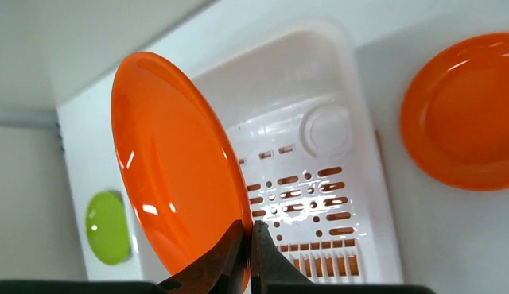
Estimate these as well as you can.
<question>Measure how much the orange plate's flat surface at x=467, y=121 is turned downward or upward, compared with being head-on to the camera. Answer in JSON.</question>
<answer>{"direction": "up", "degrees": 7}</answer>
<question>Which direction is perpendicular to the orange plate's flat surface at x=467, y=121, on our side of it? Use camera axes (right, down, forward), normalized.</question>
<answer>[-0.50, -0.06, -0.86]</answer>
